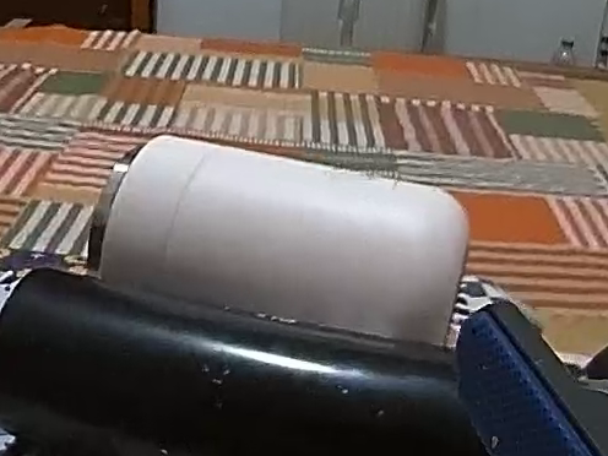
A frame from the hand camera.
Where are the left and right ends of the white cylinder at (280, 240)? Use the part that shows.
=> (98, 201) and (462, 274)
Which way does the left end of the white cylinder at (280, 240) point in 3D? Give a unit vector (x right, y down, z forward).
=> x=-0.96, y=-0.19, z=0.18
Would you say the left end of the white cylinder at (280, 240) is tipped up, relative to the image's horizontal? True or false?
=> True
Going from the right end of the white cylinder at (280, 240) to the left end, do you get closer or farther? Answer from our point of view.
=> Farther
